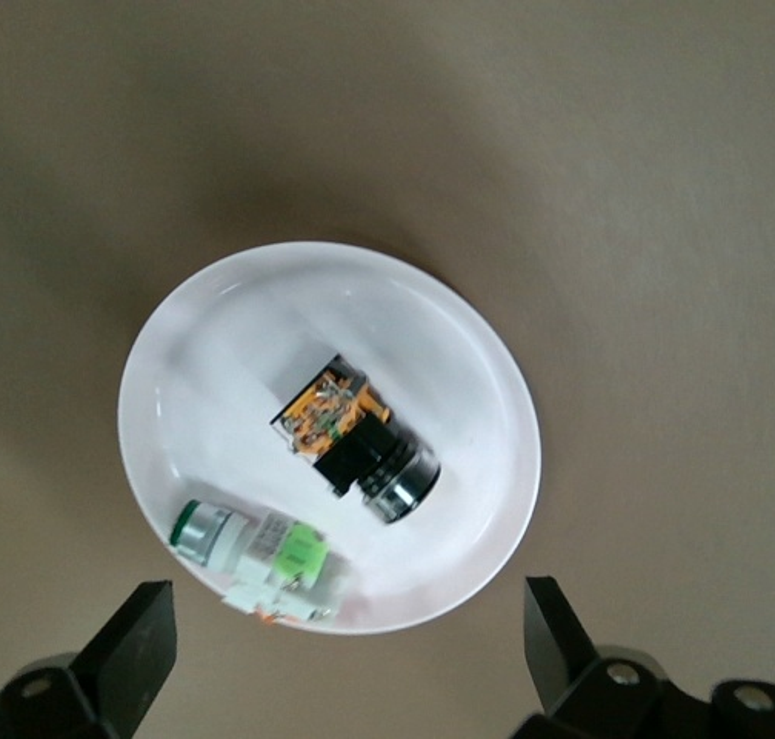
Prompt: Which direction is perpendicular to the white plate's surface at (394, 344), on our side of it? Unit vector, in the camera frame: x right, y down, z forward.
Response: [-0.15, 0.32, -0.94]

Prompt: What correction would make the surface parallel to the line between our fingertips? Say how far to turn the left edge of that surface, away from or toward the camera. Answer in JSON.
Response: {"turn": "toward", "degrees": 9}

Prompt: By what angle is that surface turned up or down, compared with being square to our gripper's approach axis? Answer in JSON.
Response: {"direction": "down", "degrees": 12}

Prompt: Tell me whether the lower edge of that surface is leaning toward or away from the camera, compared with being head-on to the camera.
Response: Away

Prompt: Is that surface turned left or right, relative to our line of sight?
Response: Left

